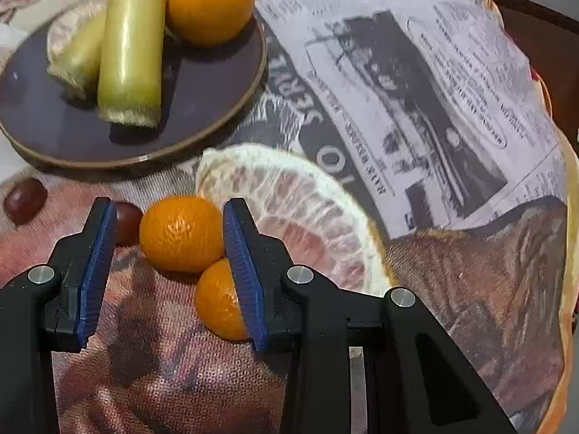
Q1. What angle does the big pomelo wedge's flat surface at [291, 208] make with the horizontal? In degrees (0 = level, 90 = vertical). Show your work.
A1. Normal (right, down, forward): (-0.14, -0.24, -0.96)
Up: (0.12, -0.44, -0.89)
Result: 20 degrees

